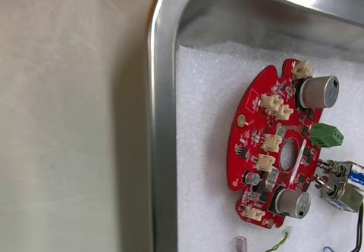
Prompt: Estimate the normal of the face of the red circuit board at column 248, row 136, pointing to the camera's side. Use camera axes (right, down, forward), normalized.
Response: [0.55, -0.04, -0.84]

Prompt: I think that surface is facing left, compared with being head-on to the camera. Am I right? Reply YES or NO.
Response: NO

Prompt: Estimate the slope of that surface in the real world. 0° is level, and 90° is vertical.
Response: 2 degrees

